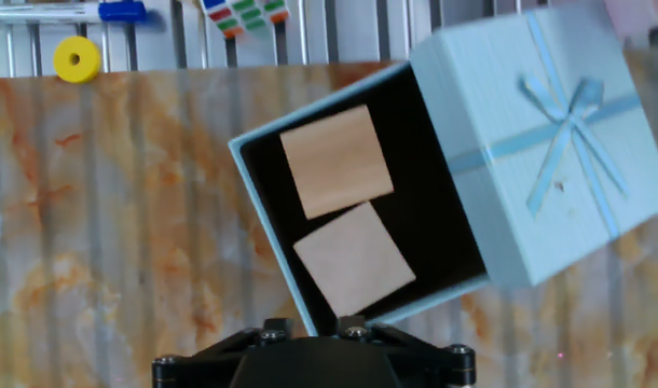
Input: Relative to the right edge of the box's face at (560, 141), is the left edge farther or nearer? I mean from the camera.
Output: nearer
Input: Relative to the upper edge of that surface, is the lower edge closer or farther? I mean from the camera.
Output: closer
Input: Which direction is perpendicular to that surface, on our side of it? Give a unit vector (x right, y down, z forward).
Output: [0.38, -0.17, -0.91]
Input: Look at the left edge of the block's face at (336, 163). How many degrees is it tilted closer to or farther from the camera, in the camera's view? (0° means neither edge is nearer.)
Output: 2° farther
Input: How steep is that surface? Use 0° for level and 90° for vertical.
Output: 1°
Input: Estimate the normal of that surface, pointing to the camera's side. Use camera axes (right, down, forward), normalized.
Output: [-0.05, 0.01, -1.00]
